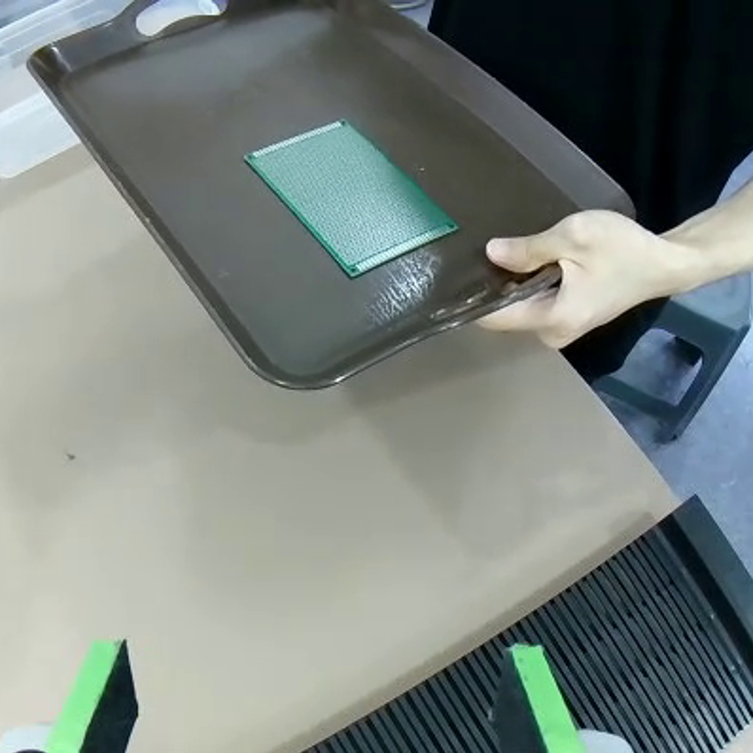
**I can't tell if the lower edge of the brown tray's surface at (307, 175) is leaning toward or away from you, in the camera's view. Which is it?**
Toward me

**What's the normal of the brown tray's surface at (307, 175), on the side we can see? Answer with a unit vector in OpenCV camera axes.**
x=0.12, y=-0.53, z=-0.84

